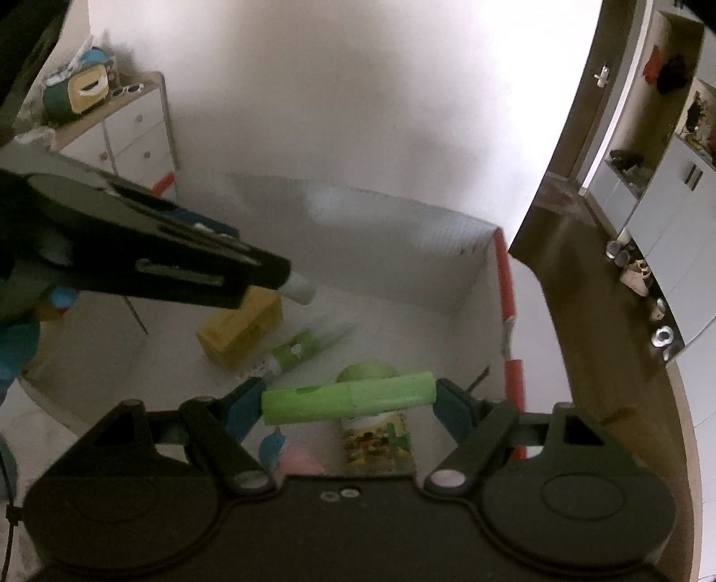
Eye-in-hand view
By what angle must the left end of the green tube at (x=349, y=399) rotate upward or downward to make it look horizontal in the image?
Turn it upward by 7°.
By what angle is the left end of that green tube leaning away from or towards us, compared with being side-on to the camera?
Towards us by 3°.
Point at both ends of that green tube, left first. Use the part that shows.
(x=262, y=408) and (x=436, y=386)
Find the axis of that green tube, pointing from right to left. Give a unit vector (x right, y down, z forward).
[-0.99, 0.10, -0.12]
